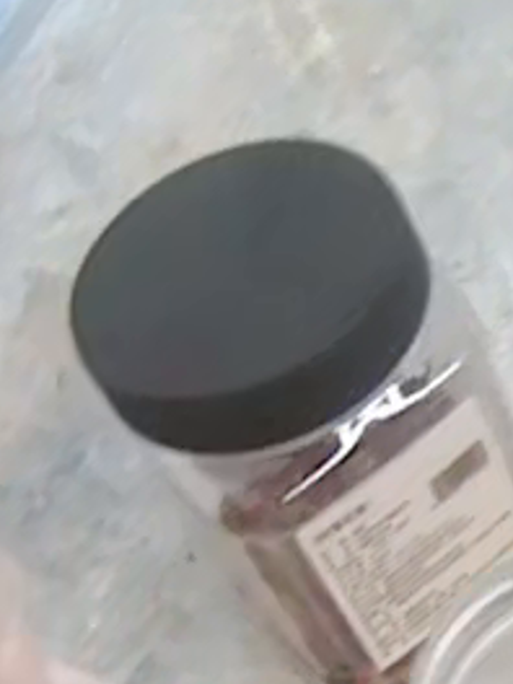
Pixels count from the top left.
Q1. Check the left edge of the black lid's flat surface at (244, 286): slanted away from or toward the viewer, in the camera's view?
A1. Away

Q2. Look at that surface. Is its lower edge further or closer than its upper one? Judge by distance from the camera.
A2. Closer

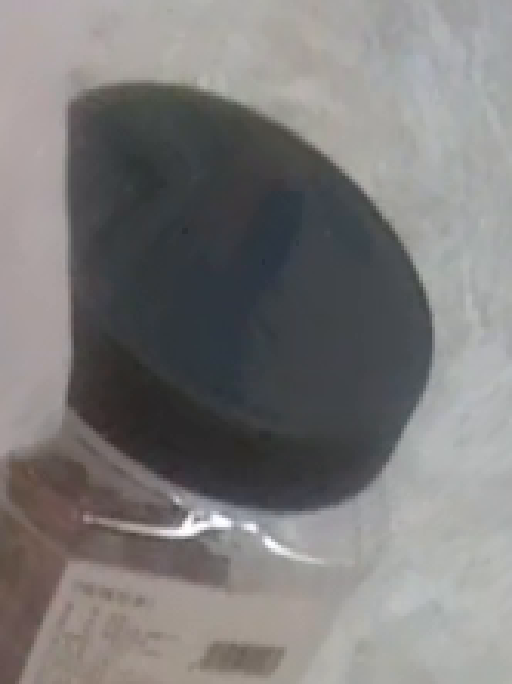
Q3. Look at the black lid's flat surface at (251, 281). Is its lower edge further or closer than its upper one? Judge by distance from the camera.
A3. Closer

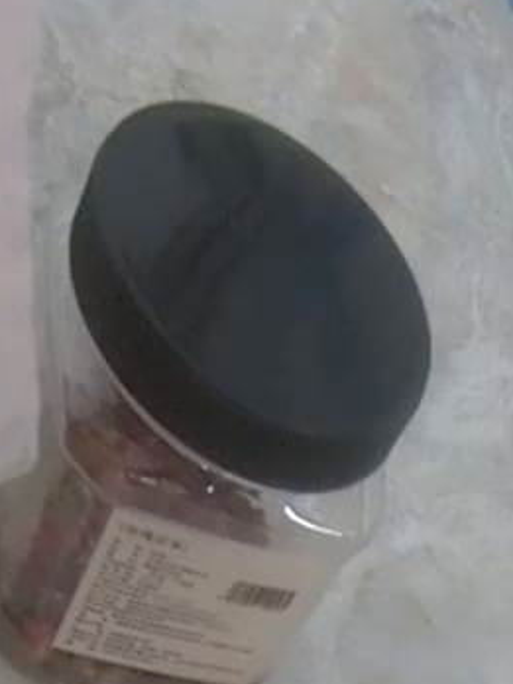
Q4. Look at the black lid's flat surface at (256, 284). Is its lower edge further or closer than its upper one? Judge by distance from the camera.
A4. Closer

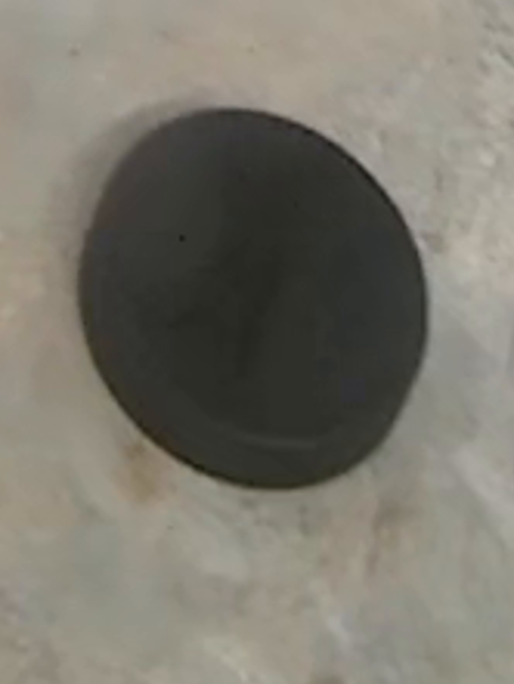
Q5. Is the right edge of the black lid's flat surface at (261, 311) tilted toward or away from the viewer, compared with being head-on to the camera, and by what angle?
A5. 12° away

